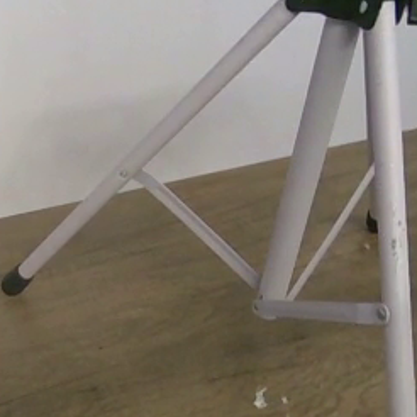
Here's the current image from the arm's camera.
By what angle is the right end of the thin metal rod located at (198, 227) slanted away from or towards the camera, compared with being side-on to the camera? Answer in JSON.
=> {"direction": "away", "degrees": 17}
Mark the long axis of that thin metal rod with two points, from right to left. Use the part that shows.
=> (258, 283) and (139, 171)
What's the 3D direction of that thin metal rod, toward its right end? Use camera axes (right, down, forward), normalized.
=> (0.69, 0.67, 0.28)
